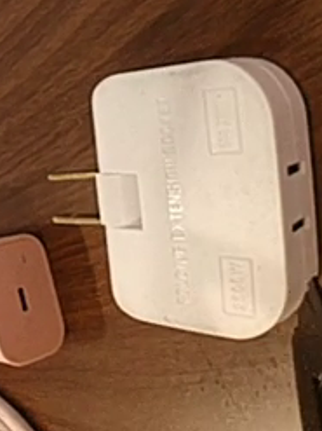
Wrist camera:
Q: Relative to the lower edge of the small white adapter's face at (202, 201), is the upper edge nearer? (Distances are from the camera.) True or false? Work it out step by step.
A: Normal (right, down, forward): x=-0.63, y=0.22, z=-0.75
Result: true
